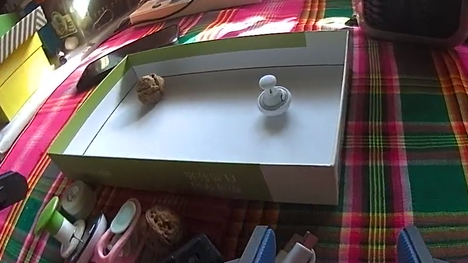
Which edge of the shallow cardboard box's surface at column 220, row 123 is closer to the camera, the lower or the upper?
The lower edge.
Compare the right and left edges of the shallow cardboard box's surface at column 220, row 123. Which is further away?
The left edge.
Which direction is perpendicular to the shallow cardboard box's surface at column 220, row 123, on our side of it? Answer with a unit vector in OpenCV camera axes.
x=-0.29, y=-0.70, z=-0.65
